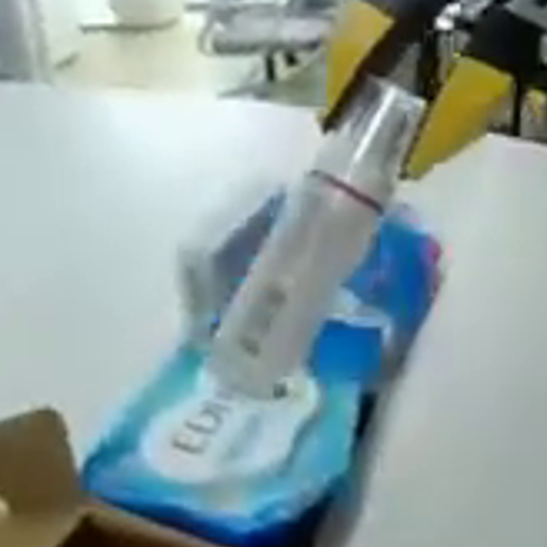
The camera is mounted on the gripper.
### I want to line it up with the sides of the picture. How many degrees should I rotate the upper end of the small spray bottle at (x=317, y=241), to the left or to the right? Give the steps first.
Ends: upper (x=403, y=90); lower (x=234, y=393)
Result: Turn it left by 29°

